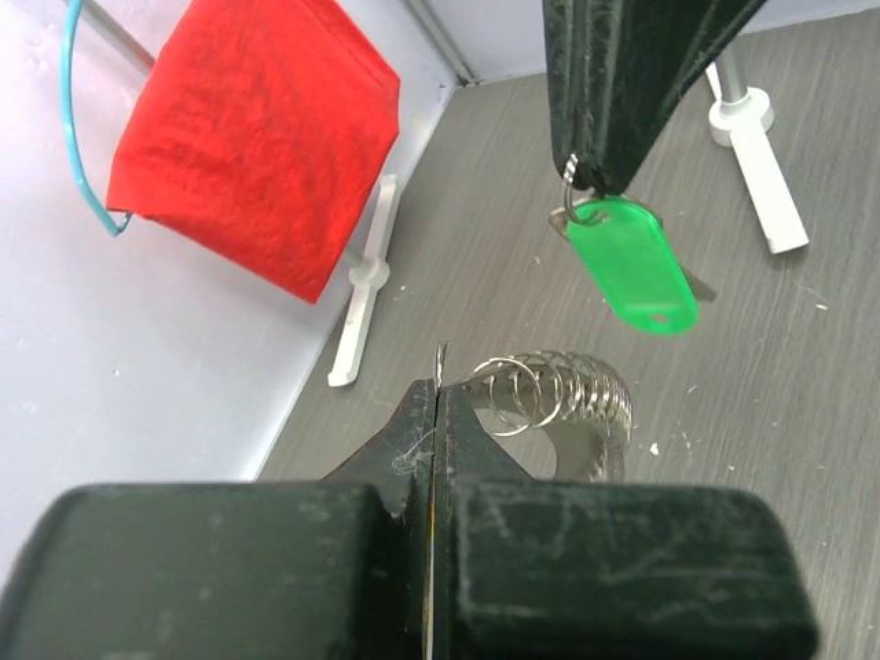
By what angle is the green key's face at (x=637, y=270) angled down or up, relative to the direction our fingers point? 10 deg down.
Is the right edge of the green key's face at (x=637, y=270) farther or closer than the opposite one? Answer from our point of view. Closer.
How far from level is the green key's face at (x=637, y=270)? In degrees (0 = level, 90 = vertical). 77 deg.
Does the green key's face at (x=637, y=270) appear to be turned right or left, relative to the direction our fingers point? Left.
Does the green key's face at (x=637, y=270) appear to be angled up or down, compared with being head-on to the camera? Down.
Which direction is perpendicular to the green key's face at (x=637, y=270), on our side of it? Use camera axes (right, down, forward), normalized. x=-0.46, y=0.77, z=-0.44
